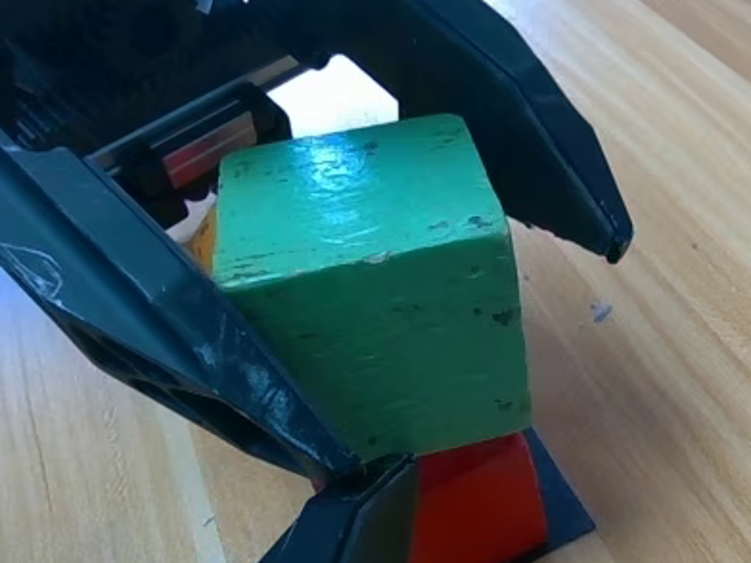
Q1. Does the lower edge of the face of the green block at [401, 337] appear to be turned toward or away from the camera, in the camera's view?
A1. away

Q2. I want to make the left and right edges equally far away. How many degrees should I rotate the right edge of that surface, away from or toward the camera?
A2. turn it toward the camera by 9 degrees

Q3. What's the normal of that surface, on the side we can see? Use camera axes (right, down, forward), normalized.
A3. x=0.11, y=0.52, z=-0.85

